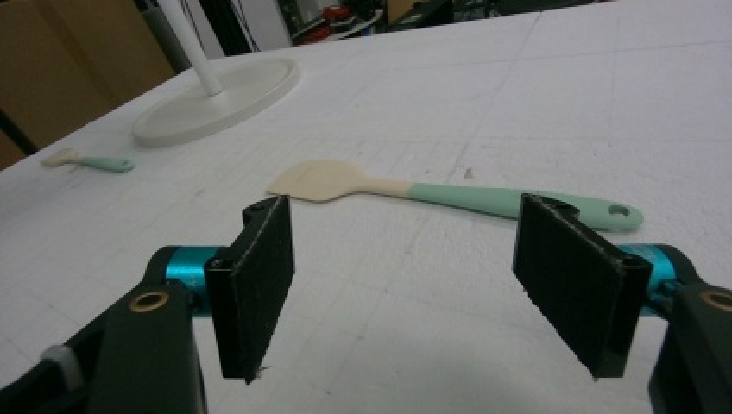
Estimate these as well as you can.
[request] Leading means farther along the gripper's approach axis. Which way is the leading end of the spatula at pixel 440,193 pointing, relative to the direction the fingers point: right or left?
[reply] left
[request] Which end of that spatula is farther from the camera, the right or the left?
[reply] left
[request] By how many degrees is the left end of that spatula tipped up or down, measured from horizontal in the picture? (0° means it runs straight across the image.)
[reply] up by 7 degrees
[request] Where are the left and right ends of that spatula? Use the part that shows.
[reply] 268,172 and 643,217
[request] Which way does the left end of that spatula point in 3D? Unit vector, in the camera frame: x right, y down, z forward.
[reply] x=-0.81, y=-0.13, z=0.58
